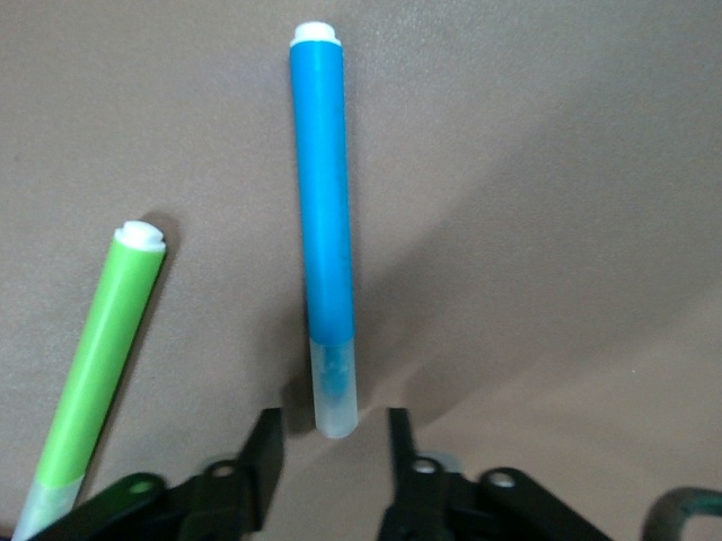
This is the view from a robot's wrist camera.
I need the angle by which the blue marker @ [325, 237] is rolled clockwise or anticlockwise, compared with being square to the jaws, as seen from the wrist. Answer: anticlockwise by 2 degrees
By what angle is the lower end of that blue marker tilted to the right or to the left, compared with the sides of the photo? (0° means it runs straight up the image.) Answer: right by 4 degrees
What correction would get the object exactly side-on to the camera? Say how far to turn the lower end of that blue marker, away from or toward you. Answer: turn it toward me by 11 degrees
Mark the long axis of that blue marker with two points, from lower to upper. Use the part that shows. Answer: [338, 437] and [312, 21]
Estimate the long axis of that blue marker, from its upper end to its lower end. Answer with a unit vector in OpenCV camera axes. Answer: x=0.04, y=0.97, z=0.23
